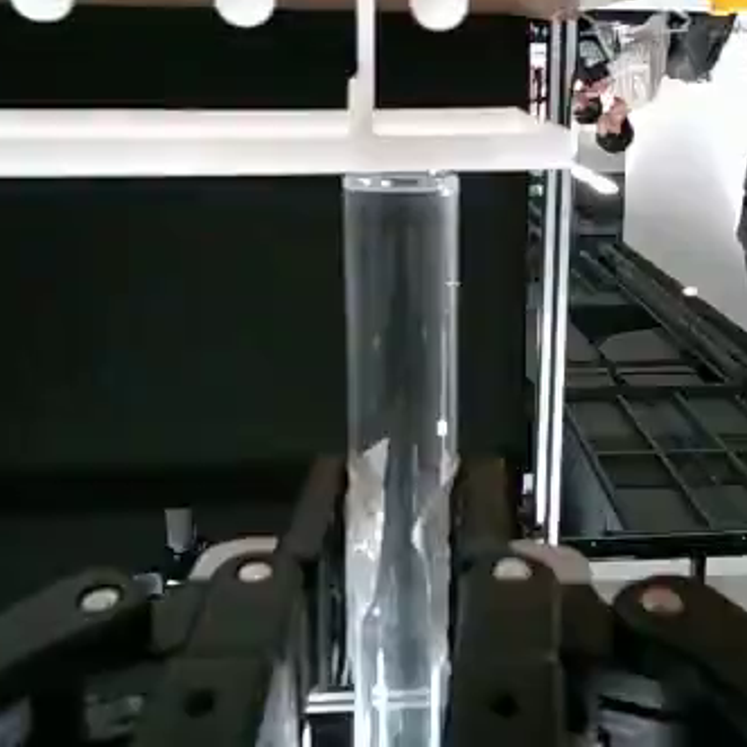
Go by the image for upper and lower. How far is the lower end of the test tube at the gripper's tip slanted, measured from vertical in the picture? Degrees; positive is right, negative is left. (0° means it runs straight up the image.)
0
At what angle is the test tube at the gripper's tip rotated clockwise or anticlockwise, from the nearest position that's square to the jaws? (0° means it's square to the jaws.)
1 degree clockwise
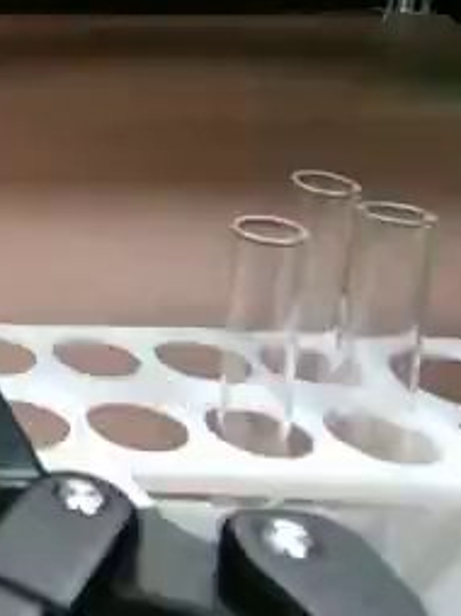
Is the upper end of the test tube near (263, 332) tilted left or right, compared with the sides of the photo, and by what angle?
4 degrees right
